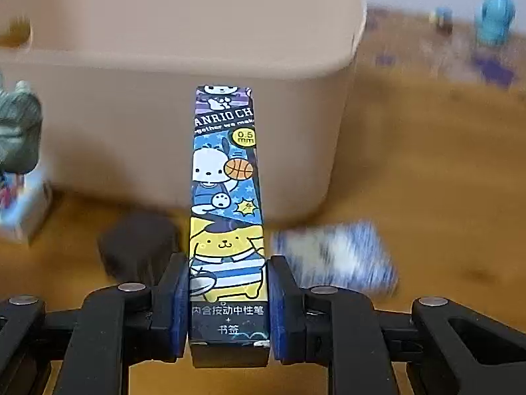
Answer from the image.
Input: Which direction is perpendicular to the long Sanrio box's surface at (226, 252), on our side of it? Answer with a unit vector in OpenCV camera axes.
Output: (0.03, -0.68, -0.73)
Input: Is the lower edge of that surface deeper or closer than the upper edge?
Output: Closer
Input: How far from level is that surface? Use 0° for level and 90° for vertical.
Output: 5°
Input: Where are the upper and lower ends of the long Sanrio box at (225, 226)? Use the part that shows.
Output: (222, 85) and (228, 366)
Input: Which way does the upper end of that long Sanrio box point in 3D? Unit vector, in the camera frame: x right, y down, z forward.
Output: (-0.07, -0.73, 0.68)
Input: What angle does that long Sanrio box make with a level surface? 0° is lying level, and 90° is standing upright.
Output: 5°
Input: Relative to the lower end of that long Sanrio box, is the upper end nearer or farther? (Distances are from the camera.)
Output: Farther
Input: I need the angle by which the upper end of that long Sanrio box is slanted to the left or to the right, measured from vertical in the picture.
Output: To the left by 1°
